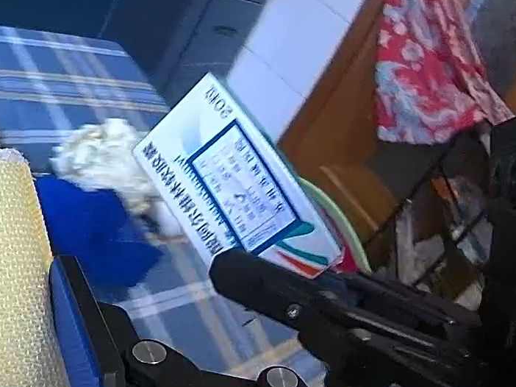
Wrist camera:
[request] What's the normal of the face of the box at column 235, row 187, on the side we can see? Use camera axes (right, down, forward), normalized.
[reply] [-0.18, 0.10, -0.98]
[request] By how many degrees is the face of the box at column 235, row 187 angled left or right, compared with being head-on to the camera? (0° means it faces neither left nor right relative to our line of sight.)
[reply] 13° left.
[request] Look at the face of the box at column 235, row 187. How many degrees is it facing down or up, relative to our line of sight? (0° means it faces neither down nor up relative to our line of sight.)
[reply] 5° down.
